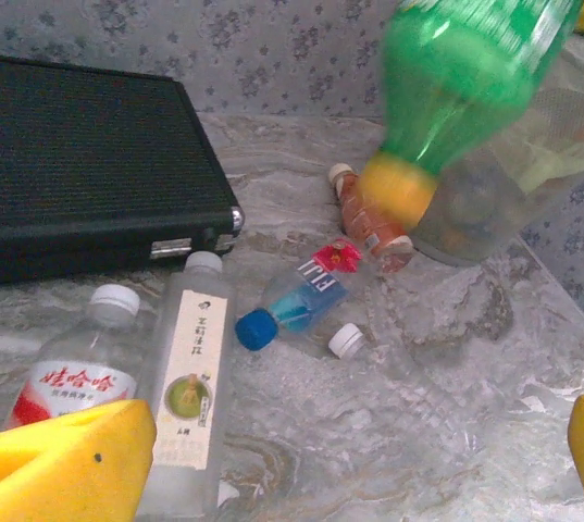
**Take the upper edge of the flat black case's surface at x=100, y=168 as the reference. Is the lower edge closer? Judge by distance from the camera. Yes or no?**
Yes

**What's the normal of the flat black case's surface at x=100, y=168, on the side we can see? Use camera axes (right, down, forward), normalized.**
x=0.35, y=-0.57, z=-0.74

